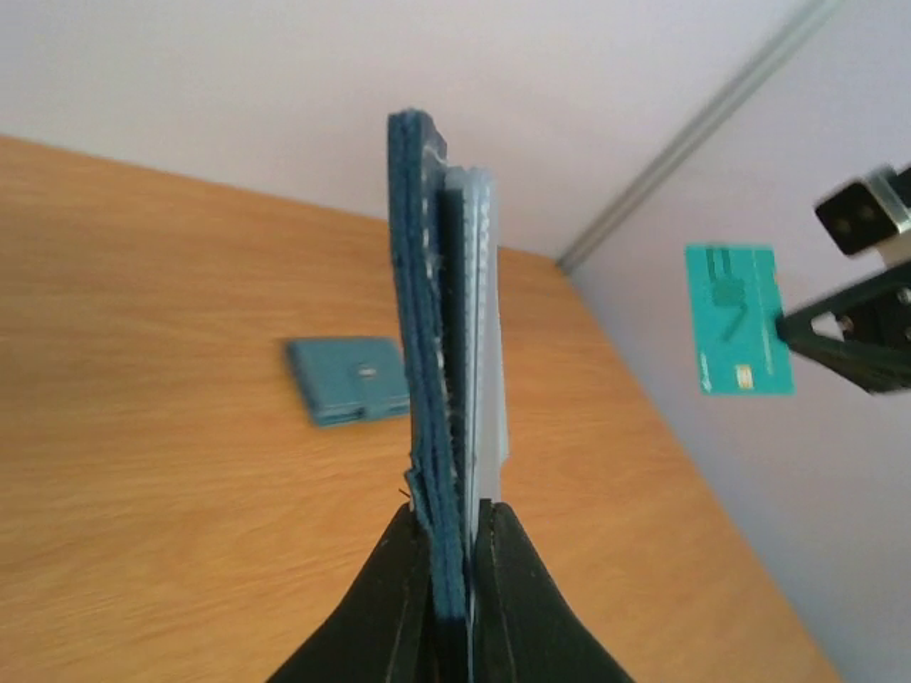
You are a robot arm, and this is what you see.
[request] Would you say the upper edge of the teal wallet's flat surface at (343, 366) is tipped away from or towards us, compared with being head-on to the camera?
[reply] Away.
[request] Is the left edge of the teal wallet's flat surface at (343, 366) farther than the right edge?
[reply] No.
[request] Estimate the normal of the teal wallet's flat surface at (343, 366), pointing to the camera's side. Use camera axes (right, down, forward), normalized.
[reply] (0.54, -0.62, -0.57)
